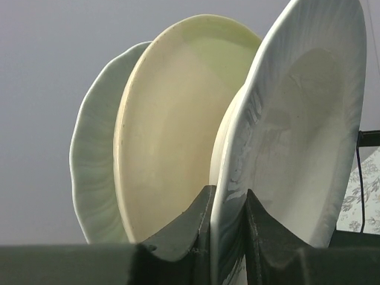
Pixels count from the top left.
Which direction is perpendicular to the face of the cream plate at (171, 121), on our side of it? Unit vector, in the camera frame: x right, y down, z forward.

(0.71, -0.12, -0.69)

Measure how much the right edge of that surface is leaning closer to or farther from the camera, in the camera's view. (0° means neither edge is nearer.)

farther from the camera by 43°

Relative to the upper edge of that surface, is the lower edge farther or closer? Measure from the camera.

closer

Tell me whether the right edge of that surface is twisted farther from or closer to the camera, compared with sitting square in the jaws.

farther from the camera

